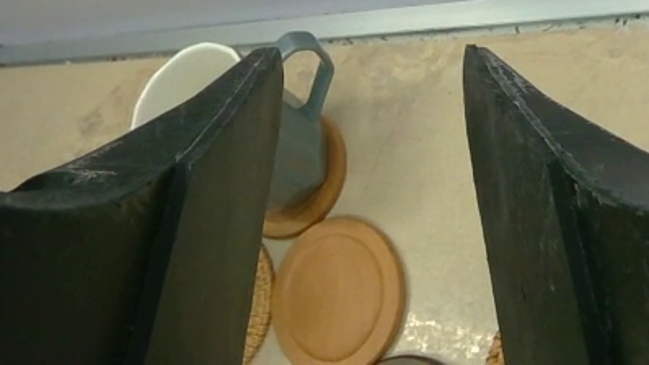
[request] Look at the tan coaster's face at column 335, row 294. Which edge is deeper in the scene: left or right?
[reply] left
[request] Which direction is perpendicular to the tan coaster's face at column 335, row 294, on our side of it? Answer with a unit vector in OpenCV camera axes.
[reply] x=-0.52, y=-0.24, z=-0.82
